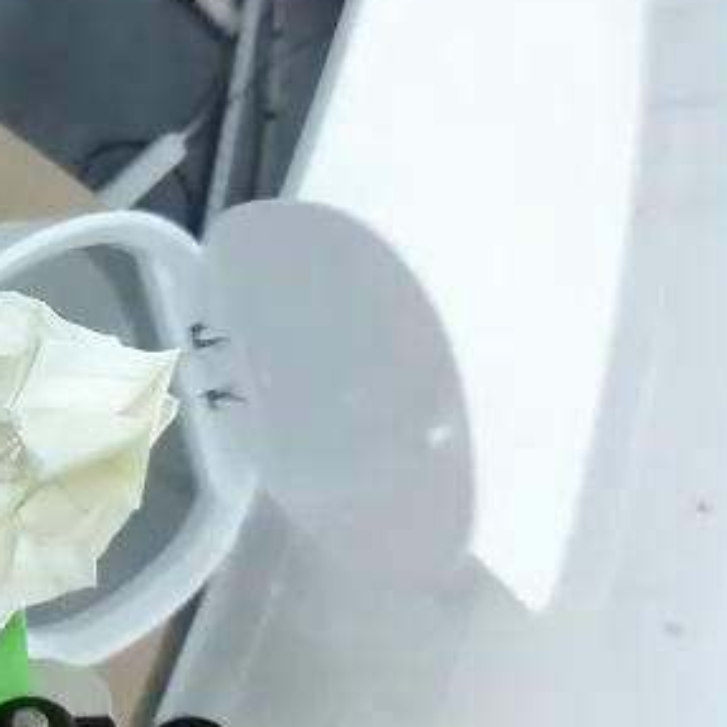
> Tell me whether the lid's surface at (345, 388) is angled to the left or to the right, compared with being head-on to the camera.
to the left
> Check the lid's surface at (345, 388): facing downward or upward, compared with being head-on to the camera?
downward
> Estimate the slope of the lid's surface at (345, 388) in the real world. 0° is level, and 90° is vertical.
75 degrees
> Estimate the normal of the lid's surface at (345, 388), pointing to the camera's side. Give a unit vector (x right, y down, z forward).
[-0.71, 0.38, -0.59]
